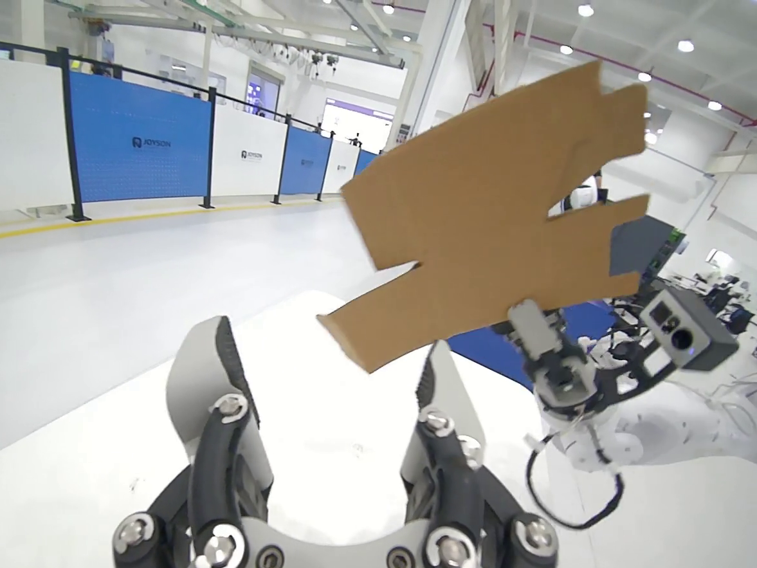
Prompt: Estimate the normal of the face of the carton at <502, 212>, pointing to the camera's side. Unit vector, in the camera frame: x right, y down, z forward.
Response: [0.01, 0.50, -0.87]

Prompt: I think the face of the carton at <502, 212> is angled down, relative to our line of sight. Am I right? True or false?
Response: true

